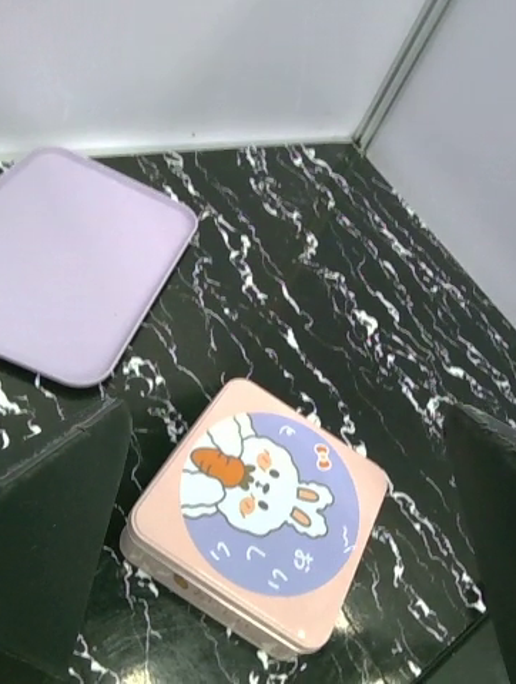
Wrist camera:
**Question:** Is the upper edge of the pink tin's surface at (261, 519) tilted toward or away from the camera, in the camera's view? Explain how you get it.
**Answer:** Normal (right, down, forward): [0.32, -0.59, -0.74]
Result: Away from the camera

